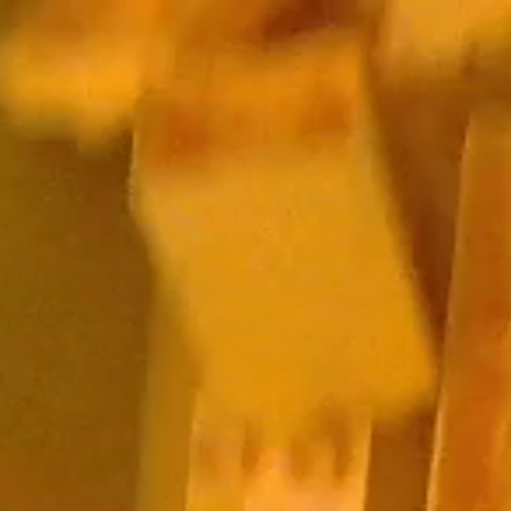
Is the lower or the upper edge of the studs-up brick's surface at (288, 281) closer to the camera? the upper edge
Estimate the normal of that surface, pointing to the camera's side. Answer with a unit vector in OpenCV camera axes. [-0.08, 0.52, -0.85]
